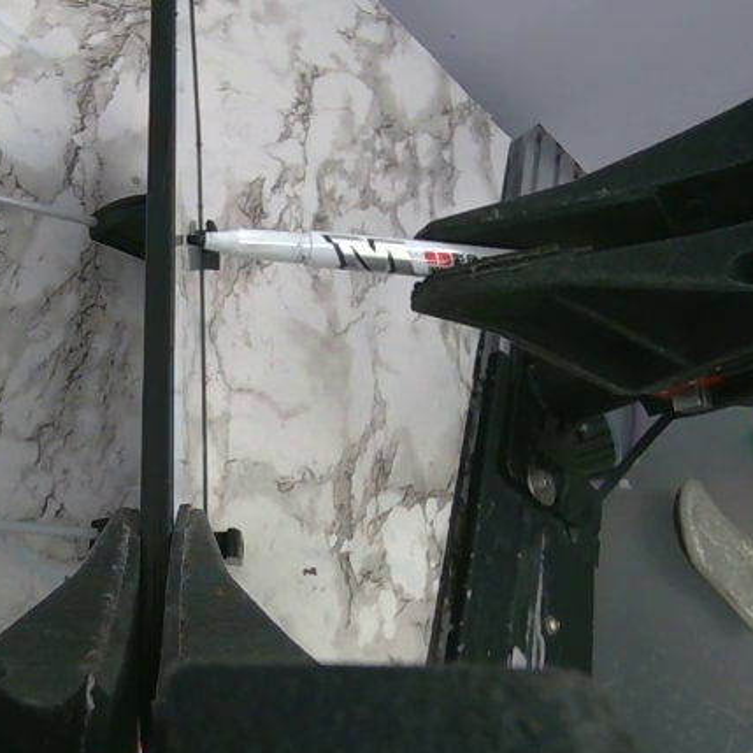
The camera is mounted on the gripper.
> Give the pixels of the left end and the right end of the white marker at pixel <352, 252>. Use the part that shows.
<204, 242> and <509, 263>
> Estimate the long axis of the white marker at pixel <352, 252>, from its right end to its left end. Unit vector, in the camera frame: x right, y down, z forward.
[-0.94, -0.05, -0.32]
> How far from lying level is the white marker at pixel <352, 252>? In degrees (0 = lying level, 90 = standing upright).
27°
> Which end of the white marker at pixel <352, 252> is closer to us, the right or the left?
left
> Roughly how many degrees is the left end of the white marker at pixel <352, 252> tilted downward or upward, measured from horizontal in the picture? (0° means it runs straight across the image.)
up by 4°
